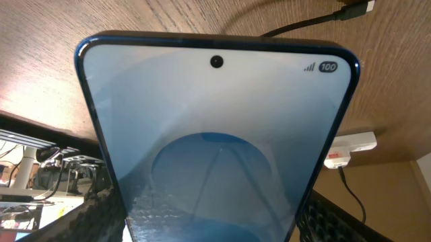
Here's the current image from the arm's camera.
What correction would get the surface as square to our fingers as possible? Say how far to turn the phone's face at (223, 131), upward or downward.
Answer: Turn it upward by 5 deg
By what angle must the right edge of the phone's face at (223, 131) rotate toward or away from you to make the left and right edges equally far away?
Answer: 0 deg
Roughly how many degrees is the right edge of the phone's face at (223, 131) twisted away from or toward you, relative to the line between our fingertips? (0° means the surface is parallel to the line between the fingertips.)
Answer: Toward me by 2 deg
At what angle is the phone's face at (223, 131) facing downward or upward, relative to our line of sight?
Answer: Downward by 34 deg
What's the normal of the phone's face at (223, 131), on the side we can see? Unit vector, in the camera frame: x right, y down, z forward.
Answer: x=-0.03, y=0.51, z=-0.86
